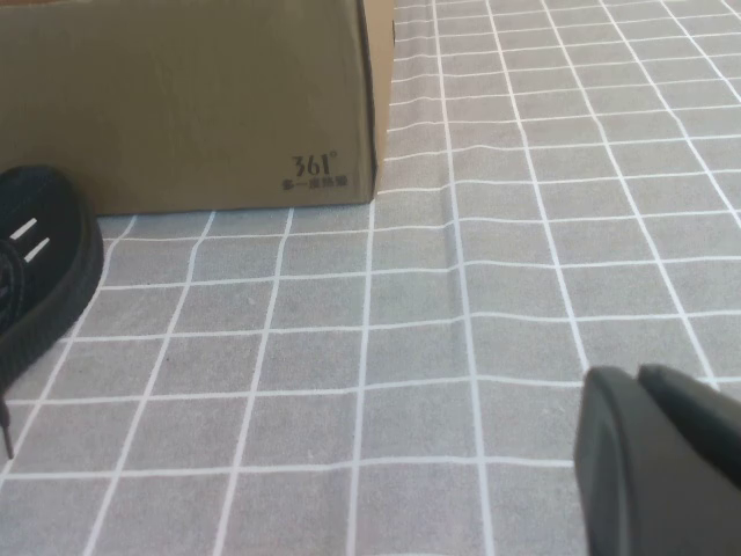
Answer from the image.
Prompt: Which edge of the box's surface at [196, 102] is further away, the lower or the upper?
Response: lower

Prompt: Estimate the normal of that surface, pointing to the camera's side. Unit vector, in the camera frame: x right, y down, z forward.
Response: [-0.05, 0.68, -0.73]

